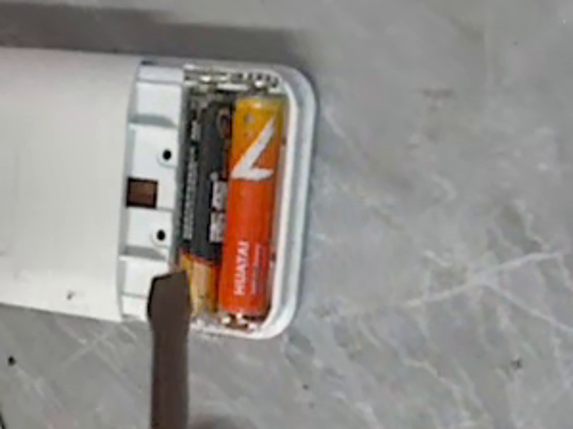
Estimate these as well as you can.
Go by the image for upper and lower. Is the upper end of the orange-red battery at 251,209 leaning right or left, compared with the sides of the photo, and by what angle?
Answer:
right by 4 deg
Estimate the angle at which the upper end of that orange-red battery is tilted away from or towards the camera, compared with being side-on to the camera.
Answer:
towards the camera by 2 deg
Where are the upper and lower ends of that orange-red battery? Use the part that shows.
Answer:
260,93 and 243,322
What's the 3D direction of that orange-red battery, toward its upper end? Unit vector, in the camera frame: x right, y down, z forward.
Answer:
[0.08, -1.00, -0.03]
